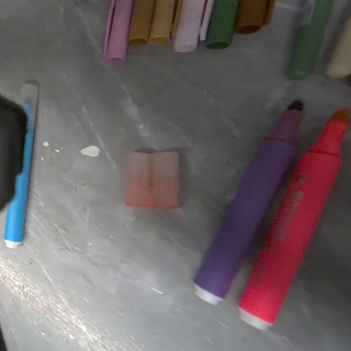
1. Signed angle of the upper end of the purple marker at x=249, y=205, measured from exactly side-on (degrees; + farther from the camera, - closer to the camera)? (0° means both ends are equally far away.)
8
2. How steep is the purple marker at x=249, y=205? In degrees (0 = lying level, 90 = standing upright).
1 deg
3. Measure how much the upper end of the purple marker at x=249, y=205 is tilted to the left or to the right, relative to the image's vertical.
26 deg right
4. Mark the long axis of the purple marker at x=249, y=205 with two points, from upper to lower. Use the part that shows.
x=300, y=100 and x=203, y=300
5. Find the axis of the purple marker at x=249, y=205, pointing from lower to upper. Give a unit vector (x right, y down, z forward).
x=0.37, y=-0.92, z=0.14
